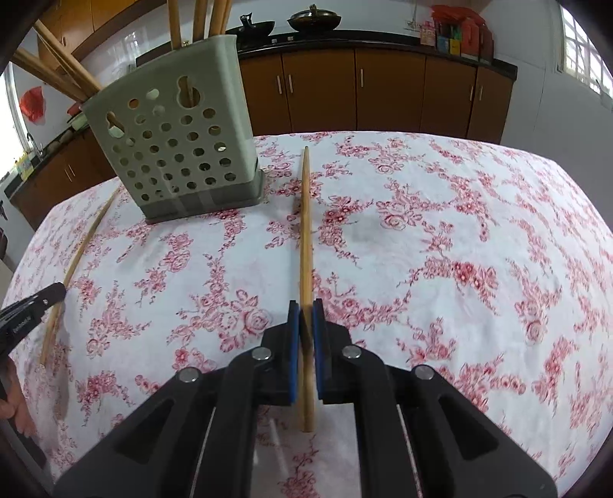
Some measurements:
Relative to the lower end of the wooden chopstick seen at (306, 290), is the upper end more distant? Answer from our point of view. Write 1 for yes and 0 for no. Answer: 1
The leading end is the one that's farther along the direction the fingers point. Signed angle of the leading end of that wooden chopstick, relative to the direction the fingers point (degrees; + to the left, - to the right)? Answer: 0
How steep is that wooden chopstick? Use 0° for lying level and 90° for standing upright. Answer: 1 deg
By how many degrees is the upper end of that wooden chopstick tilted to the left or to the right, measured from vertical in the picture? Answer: 0 deg
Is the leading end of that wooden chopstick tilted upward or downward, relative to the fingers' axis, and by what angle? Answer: 36 deg up
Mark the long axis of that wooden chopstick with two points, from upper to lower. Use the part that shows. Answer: (305, 146) and (307, 432)
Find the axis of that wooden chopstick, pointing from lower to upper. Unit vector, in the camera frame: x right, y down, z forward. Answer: x=-0.01, y=-0.78, z=0.63
